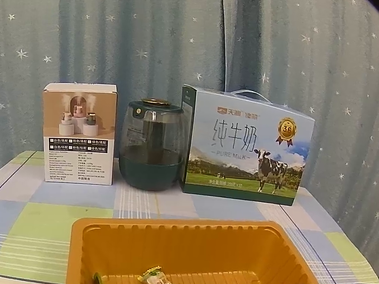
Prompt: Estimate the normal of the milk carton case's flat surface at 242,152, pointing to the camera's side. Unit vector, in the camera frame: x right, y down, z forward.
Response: (0.20, 0.25, -0.95)

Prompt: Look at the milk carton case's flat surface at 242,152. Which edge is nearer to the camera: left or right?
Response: The left edge

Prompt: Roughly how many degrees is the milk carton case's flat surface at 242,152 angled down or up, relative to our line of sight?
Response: Down by 18 degrees

